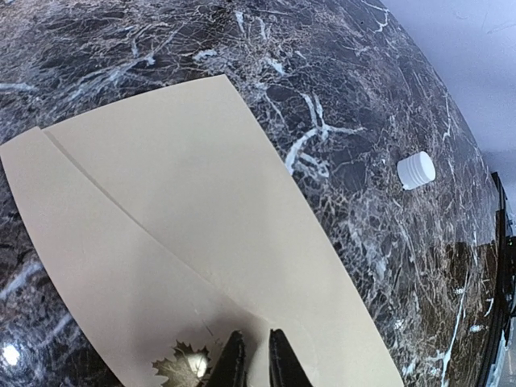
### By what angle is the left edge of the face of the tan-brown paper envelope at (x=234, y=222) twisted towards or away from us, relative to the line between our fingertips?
29 deg towards us

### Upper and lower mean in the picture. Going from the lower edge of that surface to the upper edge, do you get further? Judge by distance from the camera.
Yes

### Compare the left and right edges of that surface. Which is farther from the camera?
The right edge

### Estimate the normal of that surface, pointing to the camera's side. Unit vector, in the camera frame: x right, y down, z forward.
(0.49, -0.31, -0.81)

